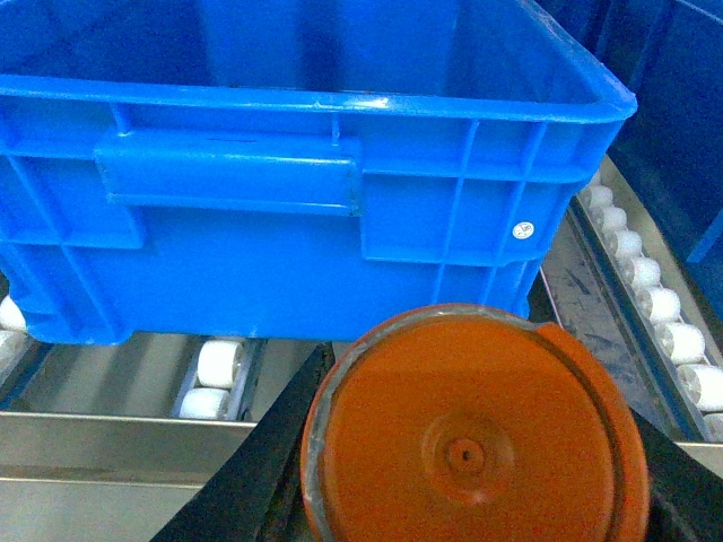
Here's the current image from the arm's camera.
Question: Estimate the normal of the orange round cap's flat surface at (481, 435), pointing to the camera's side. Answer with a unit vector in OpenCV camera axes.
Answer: (-0.08, -0.25, -0.96)

